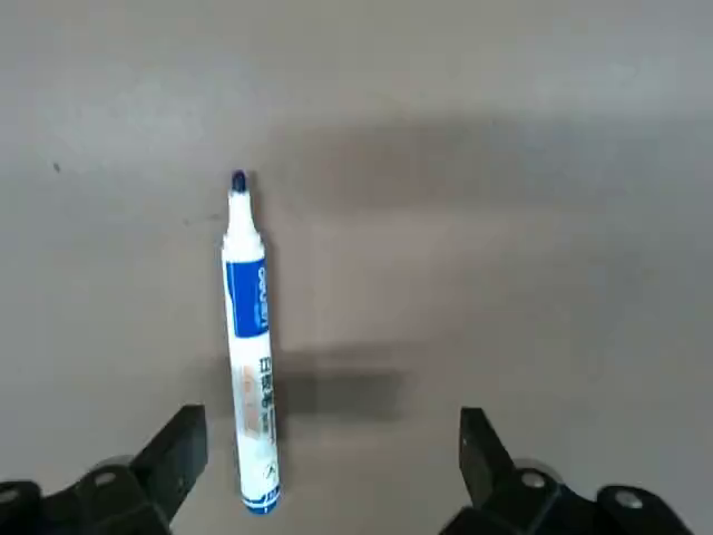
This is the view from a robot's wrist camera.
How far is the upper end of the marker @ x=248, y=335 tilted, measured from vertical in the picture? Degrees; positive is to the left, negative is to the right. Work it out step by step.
Ends: upper x=237, y=171; lower x=262, y=514
Result: 4

